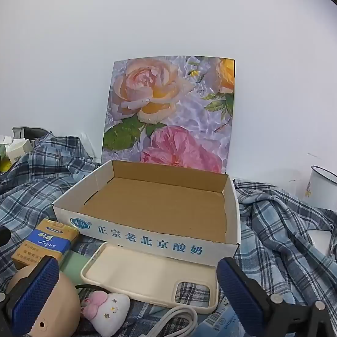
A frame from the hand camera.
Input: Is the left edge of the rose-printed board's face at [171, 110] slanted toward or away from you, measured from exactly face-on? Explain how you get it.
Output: Normal (right, down, forward): (-0.28, 0.04, -0.96)
Result: away from me
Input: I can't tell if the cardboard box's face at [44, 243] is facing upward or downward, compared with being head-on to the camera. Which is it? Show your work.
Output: Normal (right, down, forward): (0.26, -0.93, -0.25)
Result: upward
